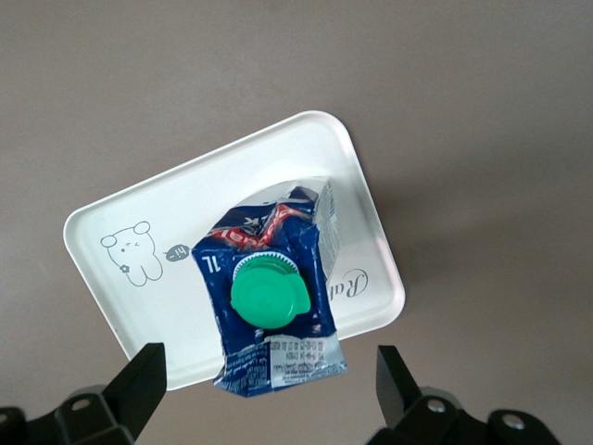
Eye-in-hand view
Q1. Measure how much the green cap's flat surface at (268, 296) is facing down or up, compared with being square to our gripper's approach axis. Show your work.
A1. Normal (right, down, forward): [-0.18, 0.29, -0.94]
Fingers: [0.00, -0.11, 0.99]
Result: 10° down

